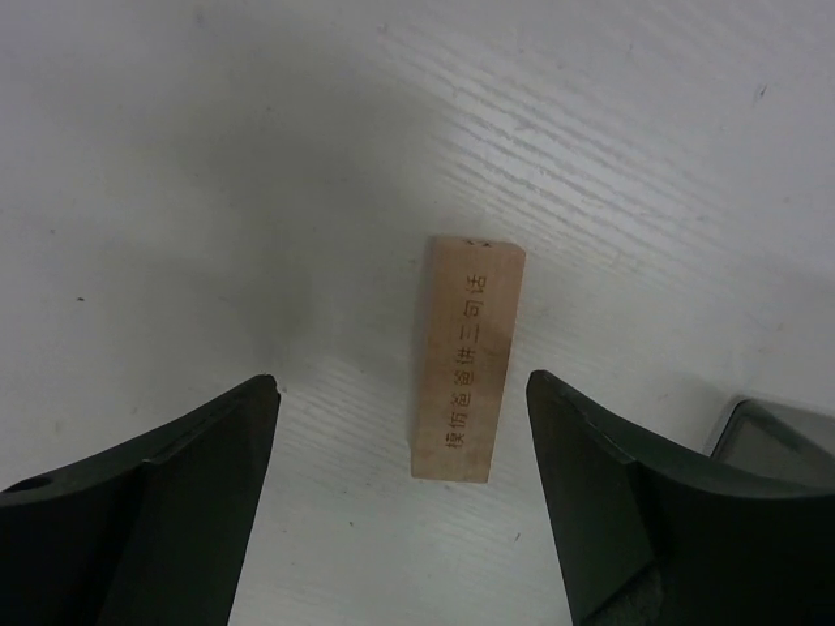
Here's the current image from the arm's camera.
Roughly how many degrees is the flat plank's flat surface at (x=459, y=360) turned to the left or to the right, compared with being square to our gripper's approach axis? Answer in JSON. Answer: {"direction": "left", "degrees": 1}
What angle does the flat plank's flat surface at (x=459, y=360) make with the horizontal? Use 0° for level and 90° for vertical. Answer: 3°
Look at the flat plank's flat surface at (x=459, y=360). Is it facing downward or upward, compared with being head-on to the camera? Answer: down
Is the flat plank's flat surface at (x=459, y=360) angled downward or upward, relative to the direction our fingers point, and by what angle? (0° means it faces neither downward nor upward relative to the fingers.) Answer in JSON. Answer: {"direction": "up", "degrees": 32}
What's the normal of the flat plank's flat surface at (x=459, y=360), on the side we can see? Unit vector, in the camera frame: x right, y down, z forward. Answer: [-0.03, 0.31, -0.95]
